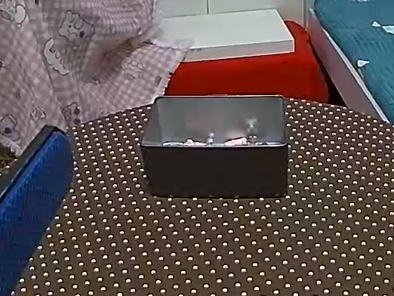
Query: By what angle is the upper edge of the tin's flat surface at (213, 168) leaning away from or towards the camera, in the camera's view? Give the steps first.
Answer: Normal (right, down, forward): (-0.11, 0.61, -0.79)
Result: towards the camera by 40°
